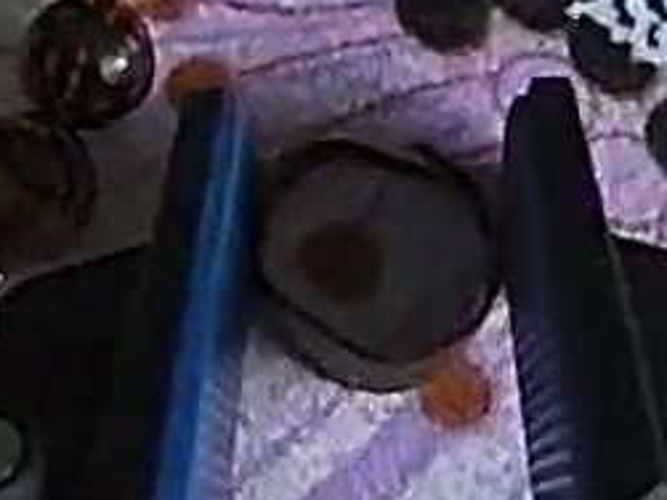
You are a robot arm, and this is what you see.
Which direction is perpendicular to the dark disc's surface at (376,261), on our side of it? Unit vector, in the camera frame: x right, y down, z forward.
x=-0.06, y=-0.38, z=-0.92
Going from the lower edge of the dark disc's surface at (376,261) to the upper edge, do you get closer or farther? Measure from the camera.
farther
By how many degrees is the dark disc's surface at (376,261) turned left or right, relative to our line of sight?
2° left
